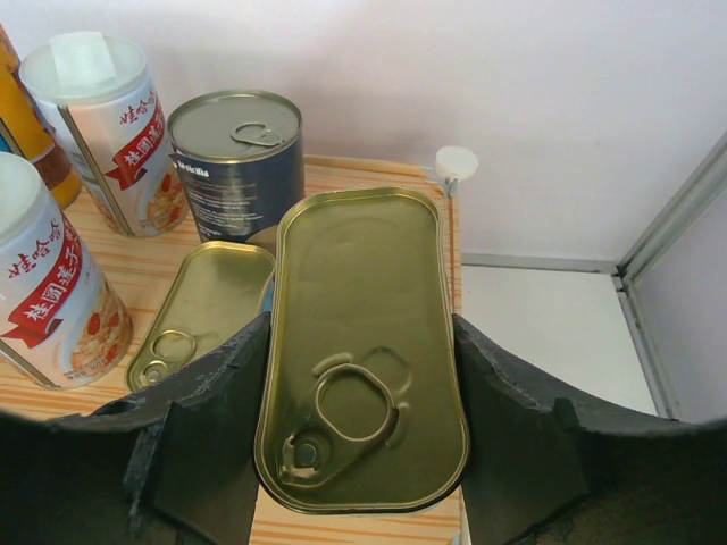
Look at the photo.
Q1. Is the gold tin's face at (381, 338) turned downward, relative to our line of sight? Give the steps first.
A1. Normal (right, down, forward): [-0.11, -0.54, -0.83]
Result: No

